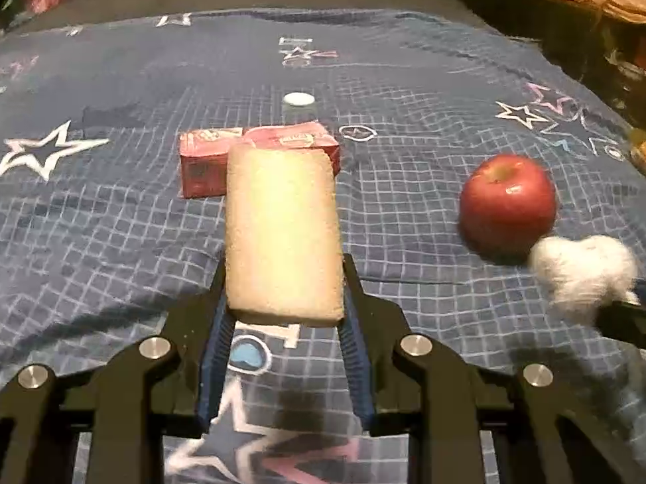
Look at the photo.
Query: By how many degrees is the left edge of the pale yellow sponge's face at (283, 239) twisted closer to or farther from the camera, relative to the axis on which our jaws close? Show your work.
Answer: Normal (right, down, forward): [0.09, -0.38, -0.92]
Line between the fingertips: [1.00, 0.00, 0.10]
Result: 0°
